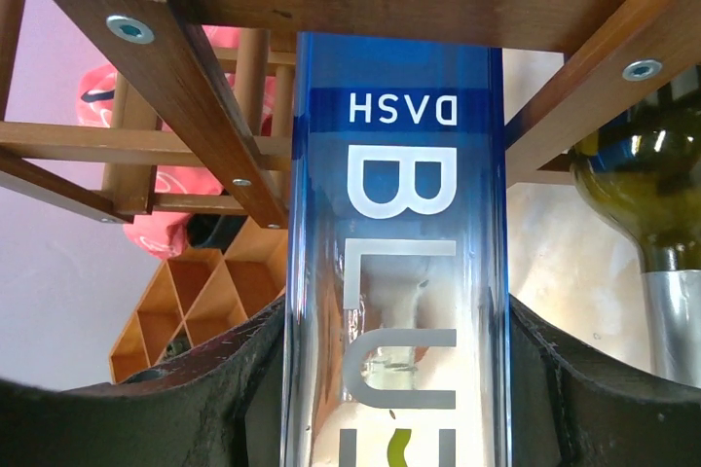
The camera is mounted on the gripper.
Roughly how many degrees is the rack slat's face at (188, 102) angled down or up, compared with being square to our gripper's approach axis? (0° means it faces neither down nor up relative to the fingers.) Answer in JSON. {"direction": "down", "degrees": 32}
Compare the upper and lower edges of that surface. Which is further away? Lower
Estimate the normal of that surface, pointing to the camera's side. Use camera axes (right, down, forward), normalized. (0.07, 0.99, -0.15)
